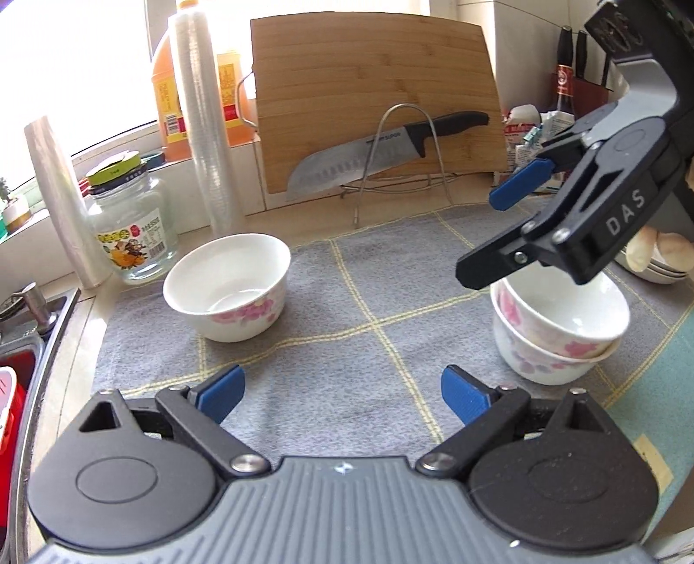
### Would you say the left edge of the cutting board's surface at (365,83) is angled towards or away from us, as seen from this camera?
towards us

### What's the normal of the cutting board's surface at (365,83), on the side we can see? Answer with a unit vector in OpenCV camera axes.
(0.20, 0.24, -0.95)

